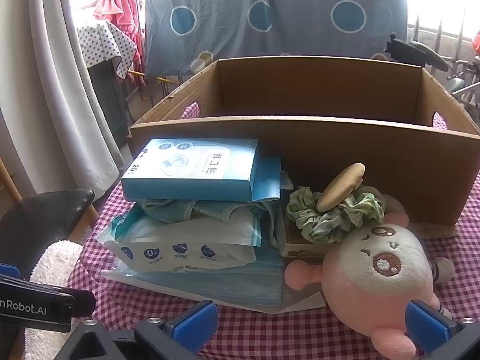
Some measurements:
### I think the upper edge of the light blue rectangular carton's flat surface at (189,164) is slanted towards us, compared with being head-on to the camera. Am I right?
no

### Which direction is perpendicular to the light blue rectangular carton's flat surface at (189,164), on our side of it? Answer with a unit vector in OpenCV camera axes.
(-0.04, -0.82, -0.57)

